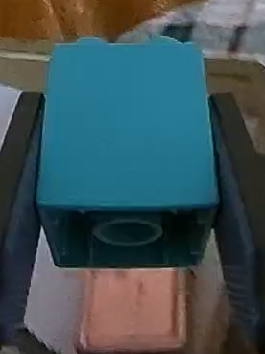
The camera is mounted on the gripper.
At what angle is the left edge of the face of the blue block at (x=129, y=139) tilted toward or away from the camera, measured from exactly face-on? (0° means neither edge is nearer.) 2 degrees away.
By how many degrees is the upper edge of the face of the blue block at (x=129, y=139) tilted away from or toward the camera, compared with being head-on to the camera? 31 degrees away.
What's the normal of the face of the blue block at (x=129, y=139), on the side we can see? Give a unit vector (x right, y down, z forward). [-0.03, -0.46, -0.89]
